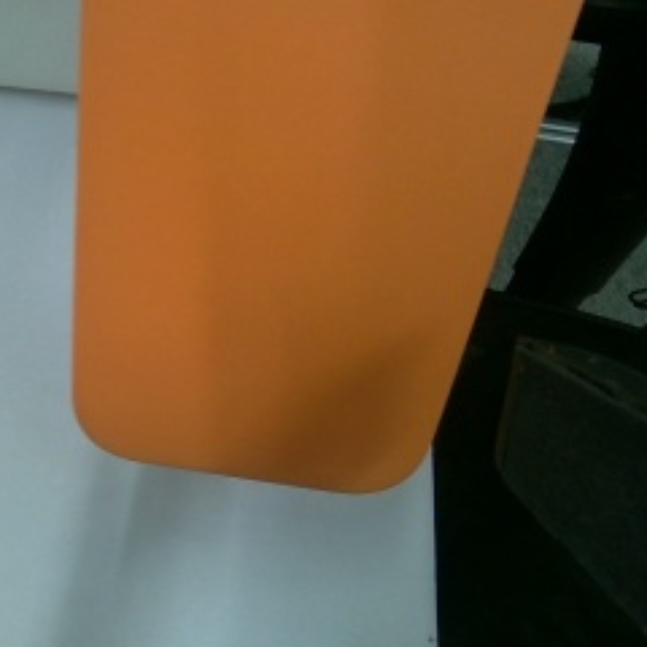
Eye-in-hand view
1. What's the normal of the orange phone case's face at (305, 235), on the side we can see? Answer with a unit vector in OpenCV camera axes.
[0.12, 0.43, -0.90]
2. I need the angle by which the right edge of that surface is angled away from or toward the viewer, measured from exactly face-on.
away from the viewer by 6°
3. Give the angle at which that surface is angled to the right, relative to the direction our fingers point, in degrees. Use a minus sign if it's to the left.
-8
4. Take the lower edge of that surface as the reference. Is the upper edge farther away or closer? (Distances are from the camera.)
closer
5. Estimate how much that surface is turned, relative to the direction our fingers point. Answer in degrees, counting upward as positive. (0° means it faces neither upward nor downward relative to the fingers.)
-8
